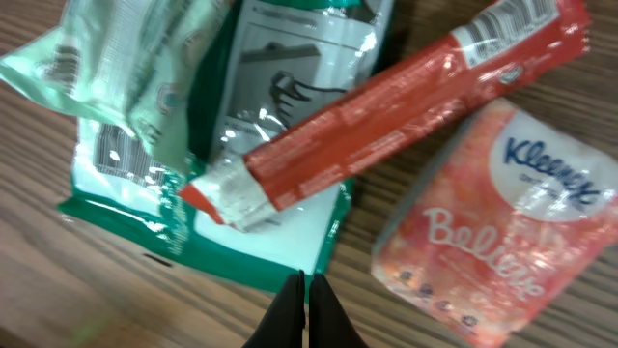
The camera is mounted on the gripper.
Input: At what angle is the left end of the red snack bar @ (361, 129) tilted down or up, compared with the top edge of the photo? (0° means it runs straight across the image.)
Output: 30° down
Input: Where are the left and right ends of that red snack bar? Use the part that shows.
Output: (196, 223) and (583, 3)
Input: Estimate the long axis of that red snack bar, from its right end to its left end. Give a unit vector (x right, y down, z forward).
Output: x=-0.85, y=0.47, z=0.23
